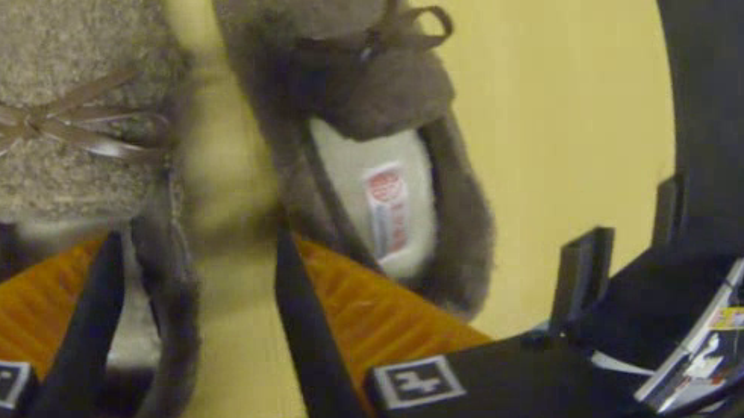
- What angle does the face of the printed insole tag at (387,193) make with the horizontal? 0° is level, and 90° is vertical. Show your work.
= Normal (right, down, forward): (0.55, 0.23, -0.81)
Up: (0.53, 0.15, -0.84)
Result: 5 degrees.
